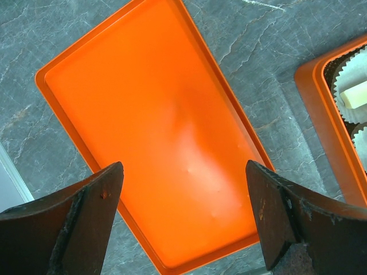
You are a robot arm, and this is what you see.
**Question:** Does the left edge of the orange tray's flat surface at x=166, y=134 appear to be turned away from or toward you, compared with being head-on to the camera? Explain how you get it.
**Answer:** Normal (right, down, forward): [-0.13, 0.19, -0.97]
Result: Away from me.

